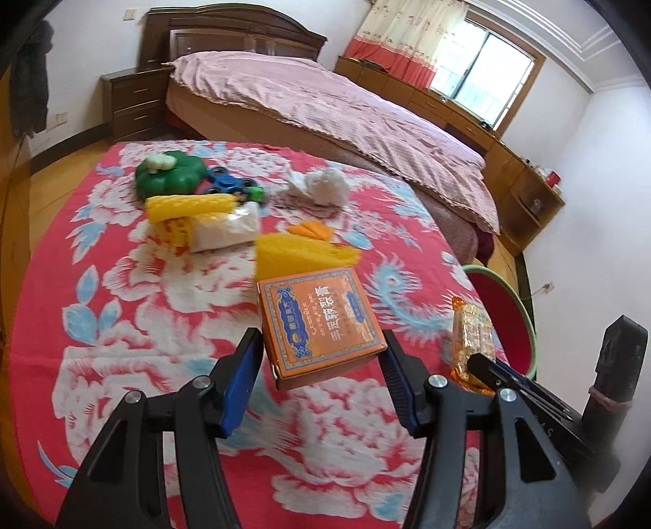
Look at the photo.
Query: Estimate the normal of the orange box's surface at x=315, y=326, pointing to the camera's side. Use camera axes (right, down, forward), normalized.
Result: x=0.13, y=-0.56, z=-0.82
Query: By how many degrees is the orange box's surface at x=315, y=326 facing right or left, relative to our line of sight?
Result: right by 6°
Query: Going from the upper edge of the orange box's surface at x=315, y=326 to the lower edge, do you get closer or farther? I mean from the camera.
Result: closer
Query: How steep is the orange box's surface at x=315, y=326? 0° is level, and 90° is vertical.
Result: 14°
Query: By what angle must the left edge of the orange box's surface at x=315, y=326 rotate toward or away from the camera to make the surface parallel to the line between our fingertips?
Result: turn it away from the camera by 6°
